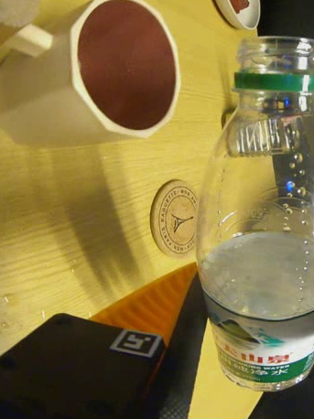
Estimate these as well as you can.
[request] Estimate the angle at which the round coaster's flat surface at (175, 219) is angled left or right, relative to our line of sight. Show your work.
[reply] Normal (right, down, forward): (0.69, -0.12, -0.71)
Result: Right by 48°
